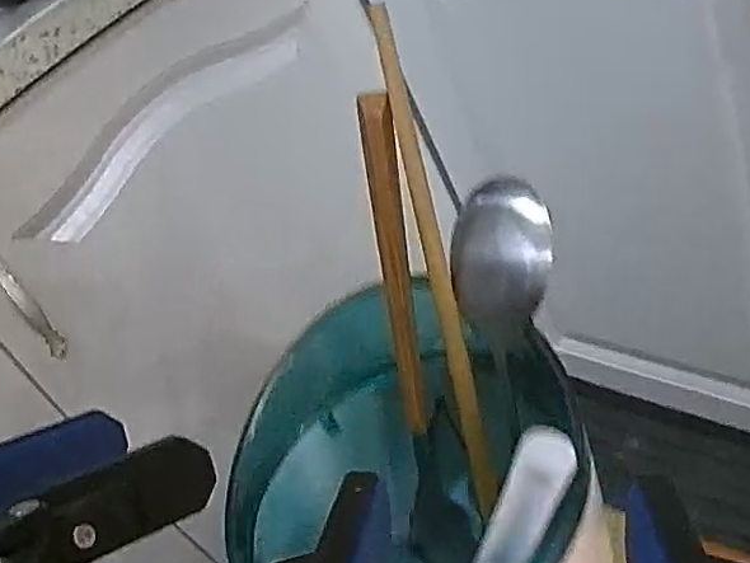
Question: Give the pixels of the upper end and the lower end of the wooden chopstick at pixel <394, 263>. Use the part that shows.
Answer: <373, 92> and <418, 435>

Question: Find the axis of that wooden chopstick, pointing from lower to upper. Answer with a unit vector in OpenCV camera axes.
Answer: (-0.14, -0.95, -0.29)

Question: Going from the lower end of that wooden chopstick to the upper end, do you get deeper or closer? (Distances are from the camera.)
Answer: closer

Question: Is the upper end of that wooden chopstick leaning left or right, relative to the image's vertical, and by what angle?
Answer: left by 7°

